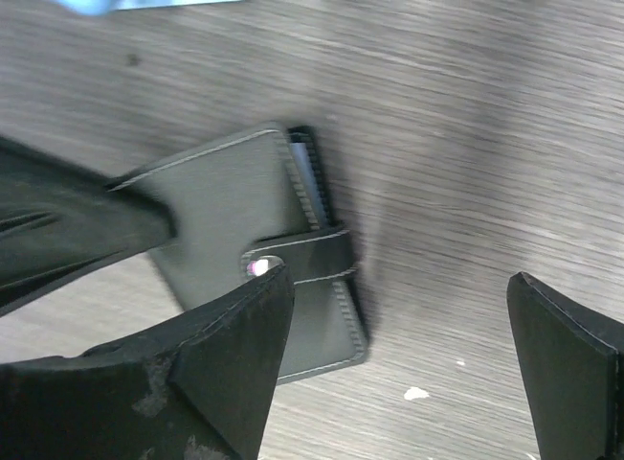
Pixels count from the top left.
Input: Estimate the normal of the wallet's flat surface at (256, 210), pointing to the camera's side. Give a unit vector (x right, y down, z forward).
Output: (-0.19, 0.31, -0.93)
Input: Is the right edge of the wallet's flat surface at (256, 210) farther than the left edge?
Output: no
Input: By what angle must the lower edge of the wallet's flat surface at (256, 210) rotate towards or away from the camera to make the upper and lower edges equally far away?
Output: turn it towards the camera by 16°
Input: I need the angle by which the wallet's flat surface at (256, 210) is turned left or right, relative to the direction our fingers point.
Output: right by 2°
